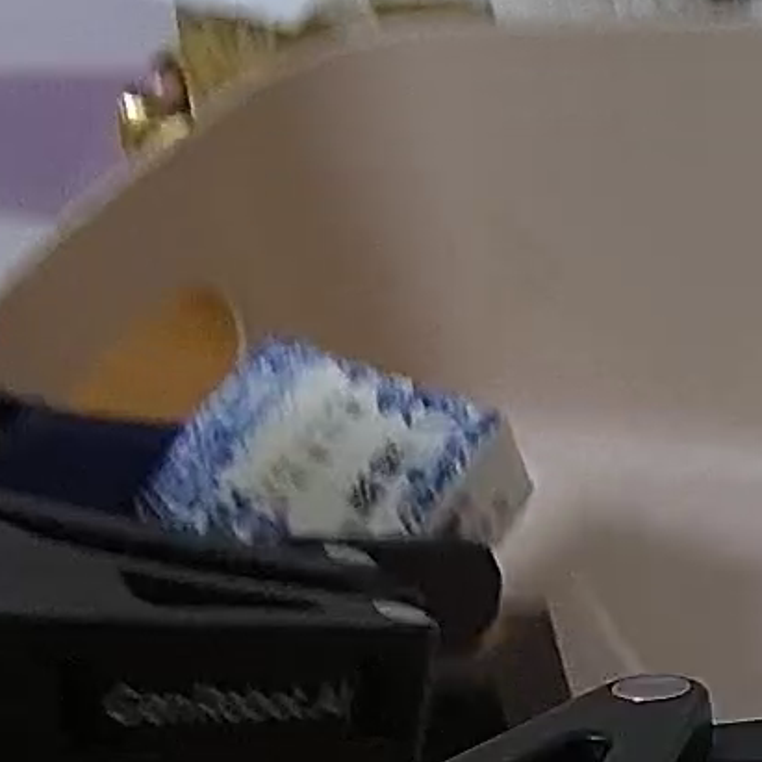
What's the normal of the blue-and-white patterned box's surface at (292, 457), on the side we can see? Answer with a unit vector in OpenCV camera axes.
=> x=-0.35, y=-0.68, z=-0.64
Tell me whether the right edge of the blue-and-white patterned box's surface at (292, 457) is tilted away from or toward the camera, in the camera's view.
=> toward
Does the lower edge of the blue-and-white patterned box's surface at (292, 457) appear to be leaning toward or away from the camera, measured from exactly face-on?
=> toward
